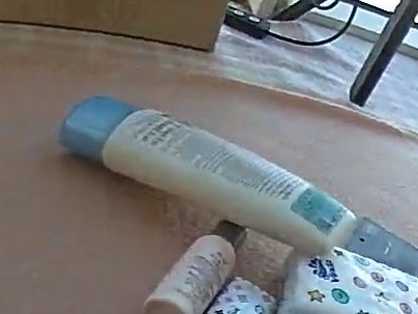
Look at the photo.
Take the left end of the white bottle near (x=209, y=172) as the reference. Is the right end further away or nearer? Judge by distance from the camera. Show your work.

Ends: right (x=346, y=241); left (x=67, y=113)
Axis, left to right (right, down, forward): [0.84, 0.39, -0.37]
Result: nearer

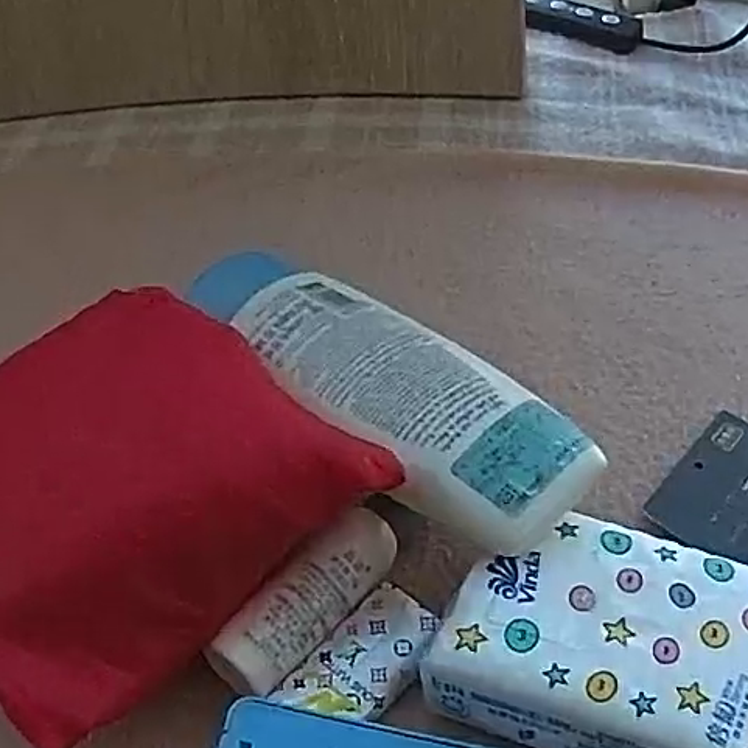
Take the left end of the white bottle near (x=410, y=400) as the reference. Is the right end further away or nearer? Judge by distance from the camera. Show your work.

Ends: right (x=566, y=522); left (x=250, y=283)
Axis, left to right (right, down, forward): [0.62, 0.47, -0.63]
Result: nearer

